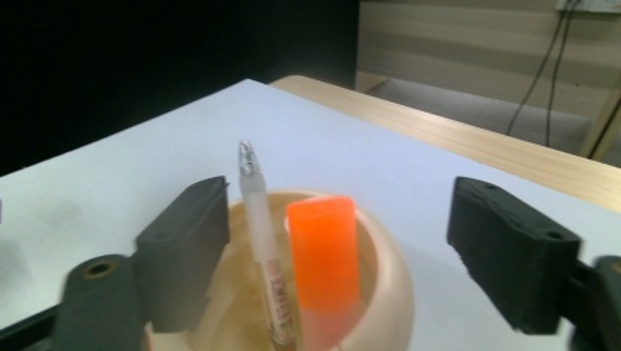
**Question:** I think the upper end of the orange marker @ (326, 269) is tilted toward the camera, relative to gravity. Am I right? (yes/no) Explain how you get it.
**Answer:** Ends: upper (319, 198); lower (333, 349)
Axis, lower to upper (right, down, forward): (-0.09, -0.96, -0.25)
Up: (-0.09, -0.79, -0.61)
Result: No

